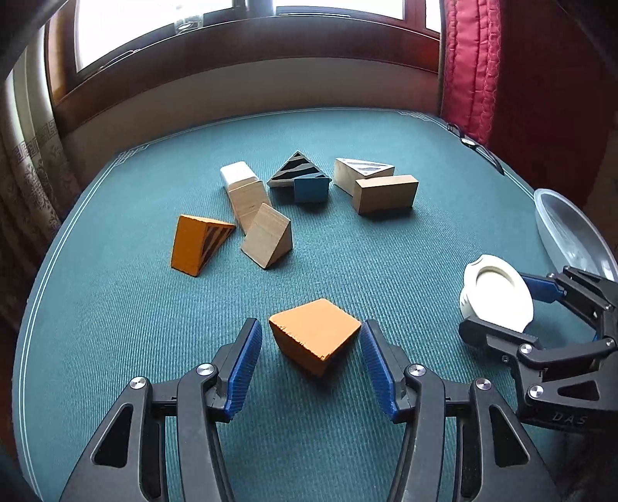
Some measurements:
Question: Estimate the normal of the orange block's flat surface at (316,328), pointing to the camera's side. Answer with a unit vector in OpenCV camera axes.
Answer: [0.26, -0.88, -0.39]

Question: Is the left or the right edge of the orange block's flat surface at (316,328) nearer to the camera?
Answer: left

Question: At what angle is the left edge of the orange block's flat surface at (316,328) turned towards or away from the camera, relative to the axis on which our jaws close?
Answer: 14° towards

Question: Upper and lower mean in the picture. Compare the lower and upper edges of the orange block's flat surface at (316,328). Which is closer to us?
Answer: lower

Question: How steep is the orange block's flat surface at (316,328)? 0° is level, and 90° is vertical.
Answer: 29°

